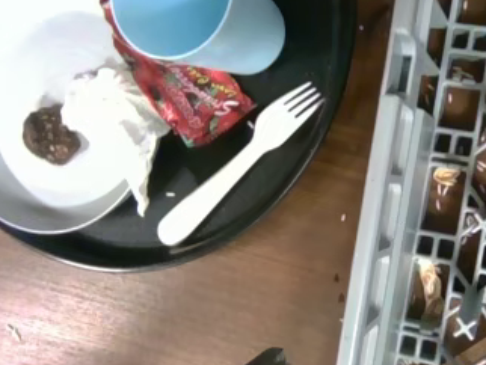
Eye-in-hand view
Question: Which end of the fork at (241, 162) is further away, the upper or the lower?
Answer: The lower end.

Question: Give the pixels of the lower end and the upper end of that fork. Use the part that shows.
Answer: (162, 242) and (314, 87)

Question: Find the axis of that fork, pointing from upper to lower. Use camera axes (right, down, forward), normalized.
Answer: x=-0.63, y=0.67, z=0.38

